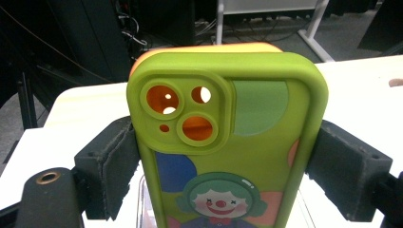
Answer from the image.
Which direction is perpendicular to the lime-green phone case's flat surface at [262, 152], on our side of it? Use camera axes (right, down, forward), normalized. x=-0.04, y=0.43, z=-0.90
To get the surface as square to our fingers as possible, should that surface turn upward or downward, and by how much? Turn it 8 degrees up
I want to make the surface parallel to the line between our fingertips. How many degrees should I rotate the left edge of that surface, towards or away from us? Turn it 2 degrees towards us
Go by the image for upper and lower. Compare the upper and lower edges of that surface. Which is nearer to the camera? Upper
